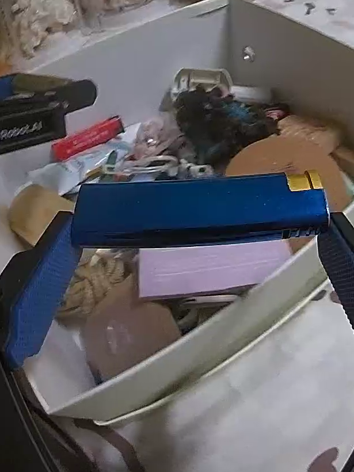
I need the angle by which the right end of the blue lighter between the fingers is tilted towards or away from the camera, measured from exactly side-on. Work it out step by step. Ends: right (328,201); left (69,218)
Axis, left to right (right, down, forward): x=0.99, y=-0.05, z=-0.11
Result: towards the camera by 3 degrees
